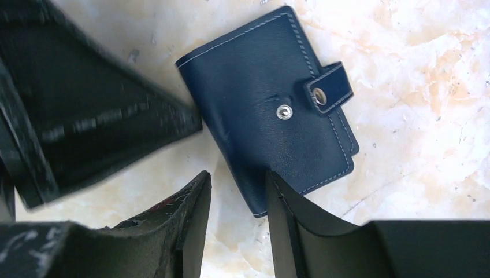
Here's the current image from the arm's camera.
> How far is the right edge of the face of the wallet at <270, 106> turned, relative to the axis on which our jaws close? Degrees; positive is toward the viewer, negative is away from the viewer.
-3
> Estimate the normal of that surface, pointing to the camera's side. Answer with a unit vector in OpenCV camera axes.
x=0.07, y=0.10, z=-0.99
